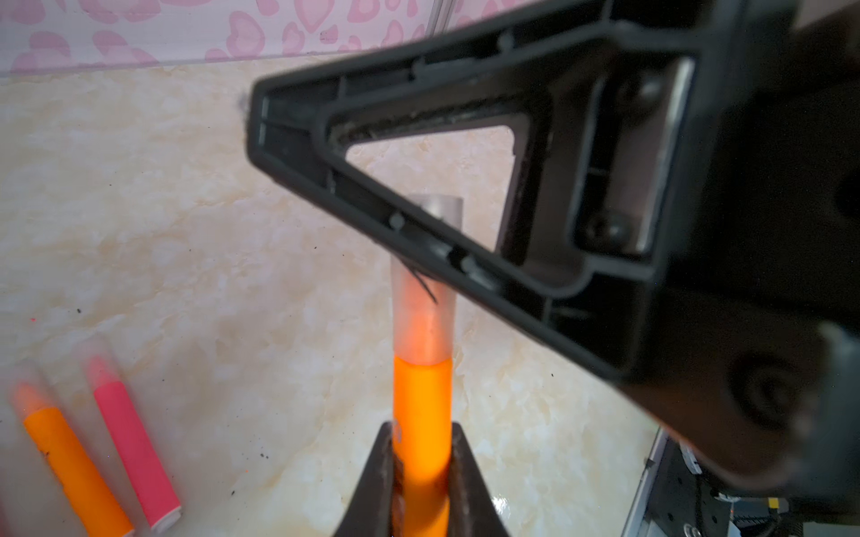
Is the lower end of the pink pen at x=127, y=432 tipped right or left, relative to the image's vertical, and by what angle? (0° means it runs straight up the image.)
right by 24 degrees
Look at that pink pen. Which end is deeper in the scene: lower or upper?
upper
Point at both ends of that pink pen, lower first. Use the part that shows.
x=169, y=527 and x=85, y=339
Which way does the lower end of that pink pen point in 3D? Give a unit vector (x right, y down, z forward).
x=0.68, y=0.69, z=-0.25
